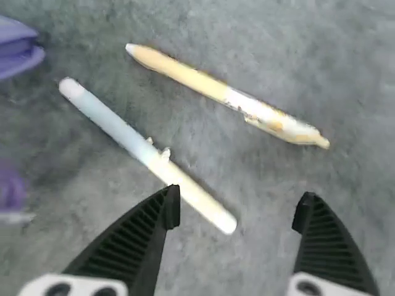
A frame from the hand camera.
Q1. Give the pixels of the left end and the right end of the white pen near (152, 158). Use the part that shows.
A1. (60, 80) and (235, 229)

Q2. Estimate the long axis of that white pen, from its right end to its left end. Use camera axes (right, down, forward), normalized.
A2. x=-0.75, y=-0.66, z=-0.08

